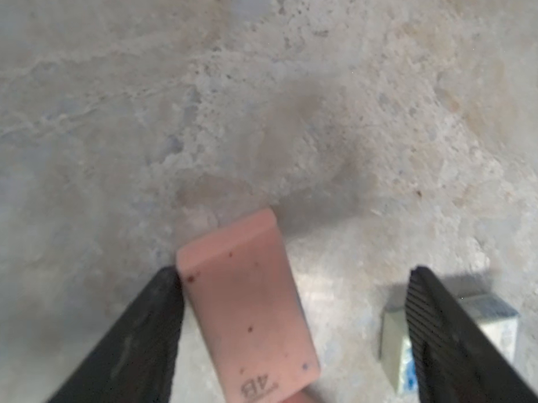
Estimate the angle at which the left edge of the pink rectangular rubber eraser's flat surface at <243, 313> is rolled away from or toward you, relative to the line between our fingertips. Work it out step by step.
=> Normal (right, down, forward): x=0.16, y=0.41, z=-0.90
Line between the fingertips: x=1.00, y=0.01, z=-0.07
Result: 13° toward
